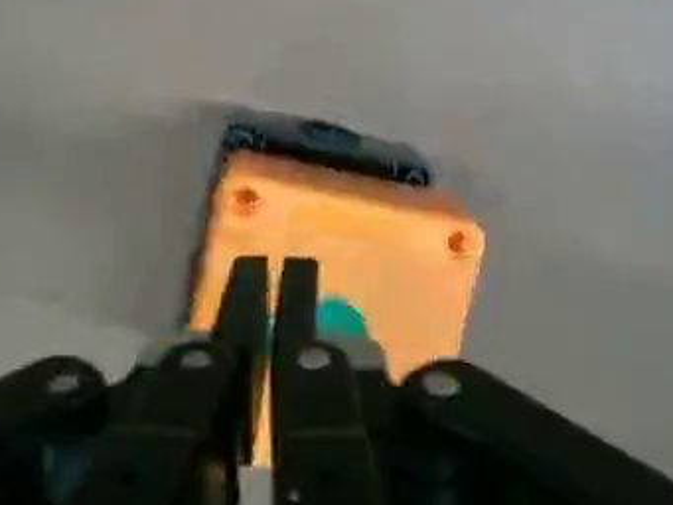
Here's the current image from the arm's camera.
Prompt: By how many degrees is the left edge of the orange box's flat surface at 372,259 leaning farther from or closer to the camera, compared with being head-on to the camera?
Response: closer by 7 degrees

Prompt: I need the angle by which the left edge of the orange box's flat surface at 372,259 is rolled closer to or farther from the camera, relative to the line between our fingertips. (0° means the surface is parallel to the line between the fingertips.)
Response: closer by 3 degrees

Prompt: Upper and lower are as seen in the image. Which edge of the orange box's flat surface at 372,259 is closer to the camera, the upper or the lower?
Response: upper

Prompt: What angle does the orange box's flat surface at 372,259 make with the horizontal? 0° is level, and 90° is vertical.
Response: 2 degrees

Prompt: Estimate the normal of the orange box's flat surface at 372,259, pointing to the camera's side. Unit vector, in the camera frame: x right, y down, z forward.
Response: (0.06, 0.34, -0.94)

